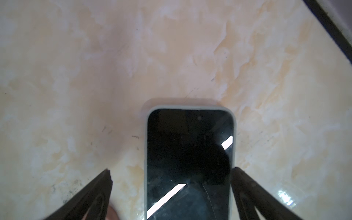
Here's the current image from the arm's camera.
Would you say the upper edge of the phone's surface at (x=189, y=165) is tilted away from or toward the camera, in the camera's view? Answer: toward the camera
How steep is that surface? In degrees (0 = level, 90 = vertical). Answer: 1 degree
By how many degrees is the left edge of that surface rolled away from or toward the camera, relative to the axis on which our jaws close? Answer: 1 degree away from the camera
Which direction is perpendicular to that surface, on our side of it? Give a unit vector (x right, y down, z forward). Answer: (0.04, 0.12, -0.99)
